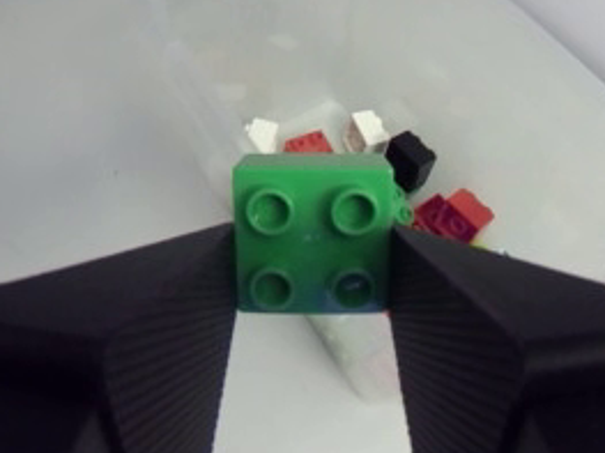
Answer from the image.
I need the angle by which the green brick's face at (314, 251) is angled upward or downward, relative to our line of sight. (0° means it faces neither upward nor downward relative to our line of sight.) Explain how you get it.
Normal (right, down, forward): [-0.01, 0.30, -0.95]
Result: Downward by 20°
